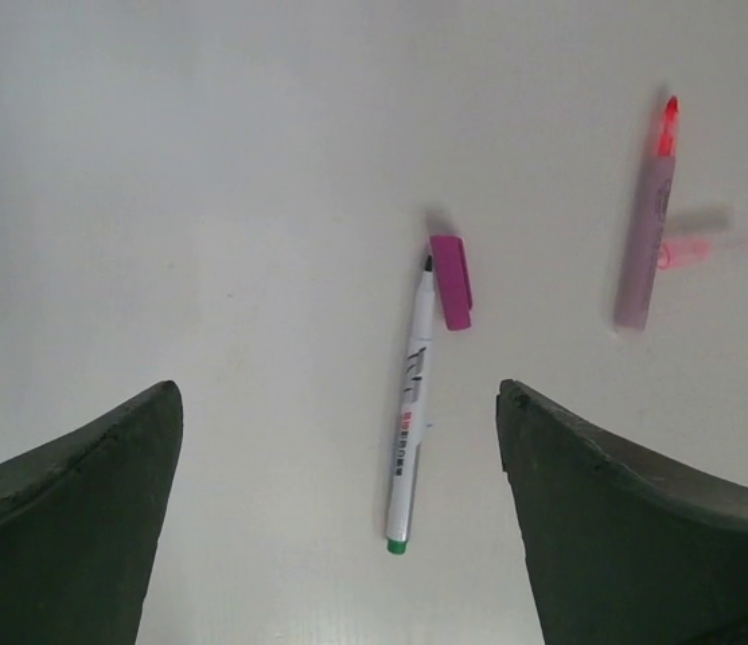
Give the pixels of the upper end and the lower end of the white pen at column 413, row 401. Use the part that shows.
column 429, row 257 and column 395, row 554
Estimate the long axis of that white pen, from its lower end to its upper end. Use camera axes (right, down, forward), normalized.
[0.10, -0.99, -0.14]
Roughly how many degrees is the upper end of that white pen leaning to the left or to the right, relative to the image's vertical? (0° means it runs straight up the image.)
To the right by 7°.
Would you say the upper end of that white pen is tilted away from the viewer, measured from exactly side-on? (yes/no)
No.
